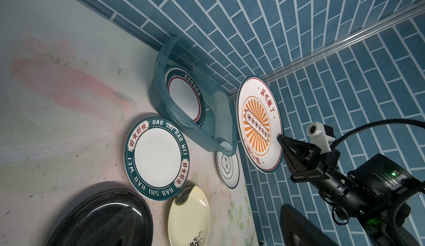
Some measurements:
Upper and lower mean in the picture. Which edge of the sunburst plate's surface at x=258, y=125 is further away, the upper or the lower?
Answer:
The upper edge
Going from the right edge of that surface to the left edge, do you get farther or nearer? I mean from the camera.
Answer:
Nearer
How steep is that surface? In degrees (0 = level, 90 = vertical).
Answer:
16°
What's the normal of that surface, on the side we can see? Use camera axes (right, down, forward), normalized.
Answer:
(0.67, -0.20, -0.71)
